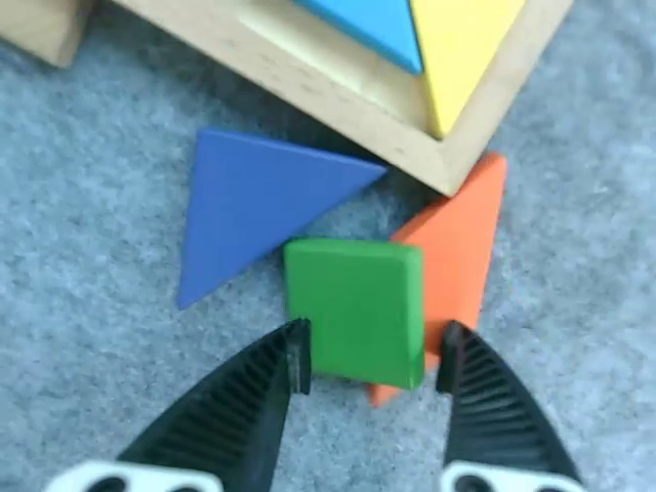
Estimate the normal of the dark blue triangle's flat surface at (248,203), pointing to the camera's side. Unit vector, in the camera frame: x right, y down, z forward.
x=-0.07, y=0.25, z=-0.97

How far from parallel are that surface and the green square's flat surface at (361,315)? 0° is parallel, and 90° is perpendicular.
25 degrees

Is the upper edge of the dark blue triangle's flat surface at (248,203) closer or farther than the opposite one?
Closer

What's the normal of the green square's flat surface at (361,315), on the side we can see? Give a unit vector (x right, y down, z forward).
x=-0.48, y=0.30, z=-0.82

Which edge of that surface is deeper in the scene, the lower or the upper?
Lower

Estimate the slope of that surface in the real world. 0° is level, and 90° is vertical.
26 degrees

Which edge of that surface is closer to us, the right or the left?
Right

